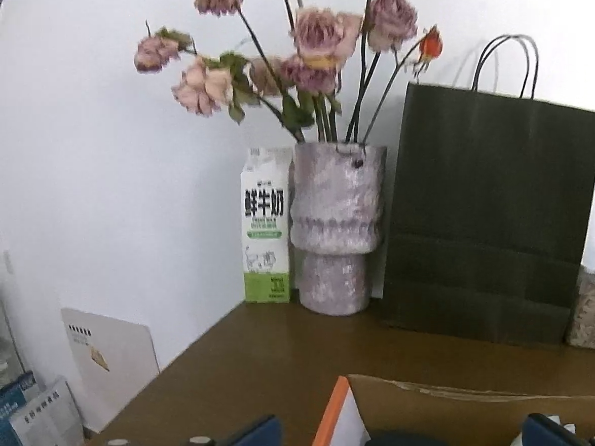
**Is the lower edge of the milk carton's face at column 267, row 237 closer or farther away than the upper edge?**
Farther away

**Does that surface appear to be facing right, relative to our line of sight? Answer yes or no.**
No

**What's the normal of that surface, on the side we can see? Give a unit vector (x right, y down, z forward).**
x=-0.15, y=0.17, z=-0.97

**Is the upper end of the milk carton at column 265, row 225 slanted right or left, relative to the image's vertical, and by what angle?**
1 deg right

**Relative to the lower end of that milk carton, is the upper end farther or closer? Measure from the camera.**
Closer

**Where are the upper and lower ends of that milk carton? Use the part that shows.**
column 268, row 148 and column 266, row 303

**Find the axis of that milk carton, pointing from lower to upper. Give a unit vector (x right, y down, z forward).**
x=0.02, y=-0.99, z=-0.17

